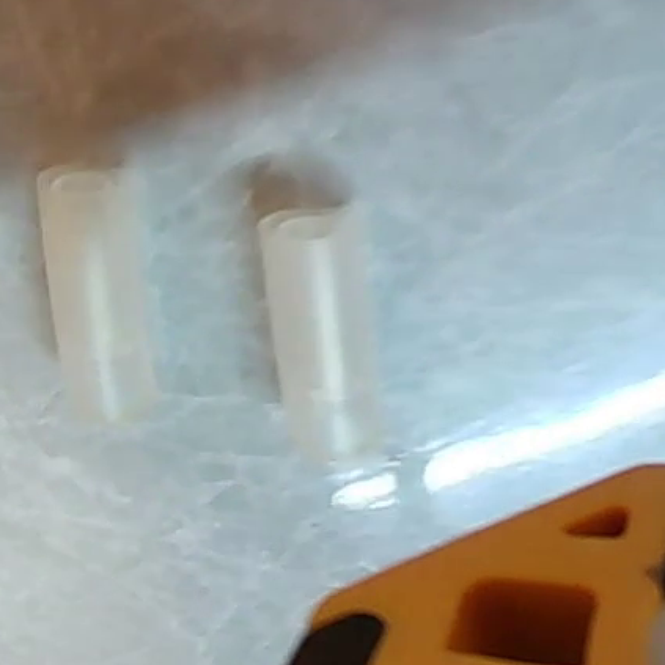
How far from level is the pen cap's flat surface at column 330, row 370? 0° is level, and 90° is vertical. 2°.
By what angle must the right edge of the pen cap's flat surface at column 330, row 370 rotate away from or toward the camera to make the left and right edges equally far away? Turn it 2° away from the camera.
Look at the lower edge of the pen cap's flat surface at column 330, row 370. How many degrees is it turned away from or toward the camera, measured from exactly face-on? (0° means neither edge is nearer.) 29° away from the camera.
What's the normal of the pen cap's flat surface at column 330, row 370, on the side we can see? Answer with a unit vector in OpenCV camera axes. (-0.03, 0.45, -0.89)
